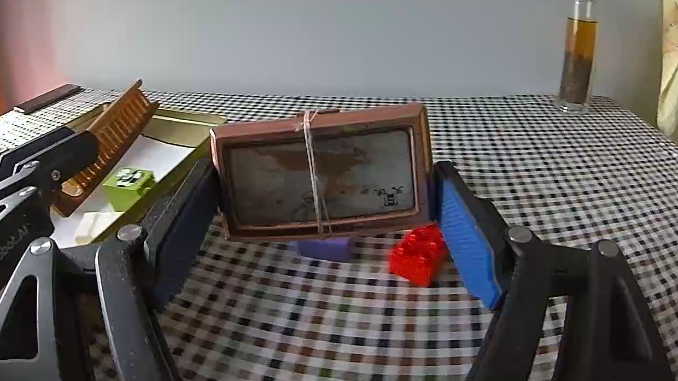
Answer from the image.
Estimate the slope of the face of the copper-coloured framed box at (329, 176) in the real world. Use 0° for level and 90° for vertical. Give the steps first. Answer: Normal (right, down, forward): (-0.03, 0.26, -0.96)
Up: (-0.01, -0.81, -0.59)
Result: 69 degrees
